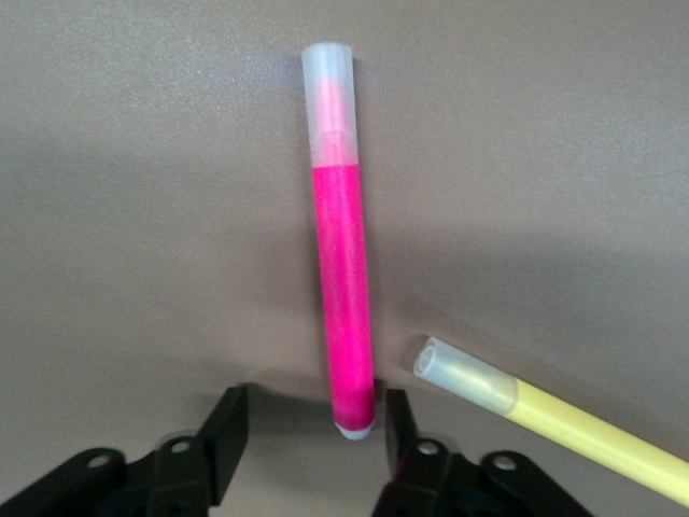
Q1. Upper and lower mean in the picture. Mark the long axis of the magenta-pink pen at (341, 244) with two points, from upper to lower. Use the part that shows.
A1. (326, 42) and (356, 439)

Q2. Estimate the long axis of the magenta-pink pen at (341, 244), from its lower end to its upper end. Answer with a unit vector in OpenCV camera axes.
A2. (-0.07, -0.98, -0.17)

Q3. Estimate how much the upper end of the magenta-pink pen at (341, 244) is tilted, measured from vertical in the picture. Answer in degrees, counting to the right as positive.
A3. -4

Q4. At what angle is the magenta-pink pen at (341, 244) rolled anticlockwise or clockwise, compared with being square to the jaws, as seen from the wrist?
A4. 3 deg anticlockwise

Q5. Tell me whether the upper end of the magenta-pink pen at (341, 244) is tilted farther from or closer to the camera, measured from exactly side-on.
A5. Closer

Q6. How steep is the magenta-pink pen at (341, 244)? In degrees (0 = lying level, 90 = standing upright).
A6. 2 deg

